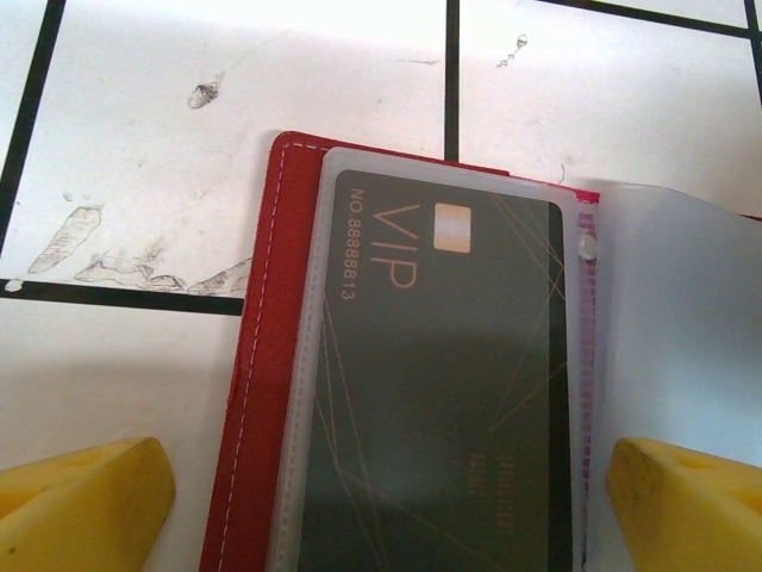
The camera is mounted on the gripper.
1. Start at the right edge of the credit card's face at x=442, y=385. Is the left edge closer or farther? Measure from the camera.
closer
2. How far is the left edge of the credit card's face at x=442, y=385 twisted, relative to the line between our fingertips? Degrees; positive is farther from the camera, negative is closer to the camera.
-10
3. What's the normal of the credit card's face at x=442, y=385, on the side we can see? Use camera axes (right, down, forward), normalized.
x=0.17, y=-0.24, z=-0.95
